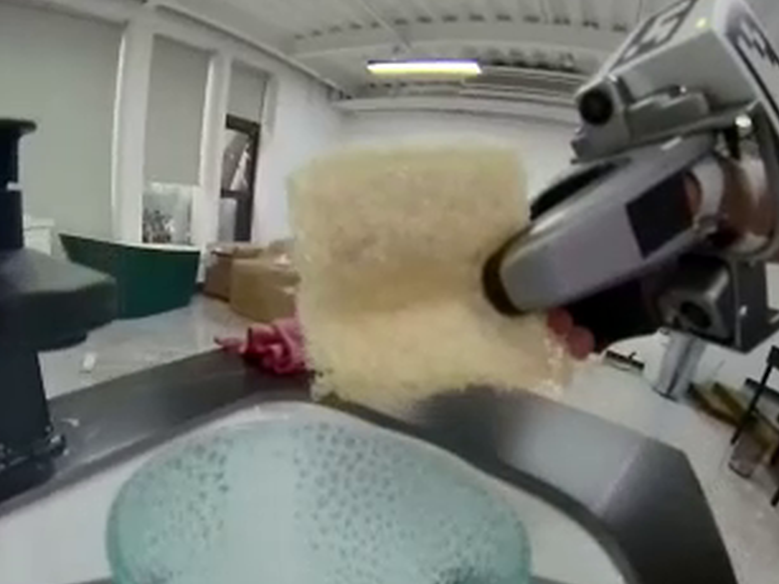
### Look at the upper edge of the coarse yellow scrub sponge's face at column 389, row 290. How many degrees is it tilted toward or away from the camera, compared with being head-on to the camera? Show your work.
Normal (right, down, forward): [0.33, 0.01, -0.94]
Result: 0 deg

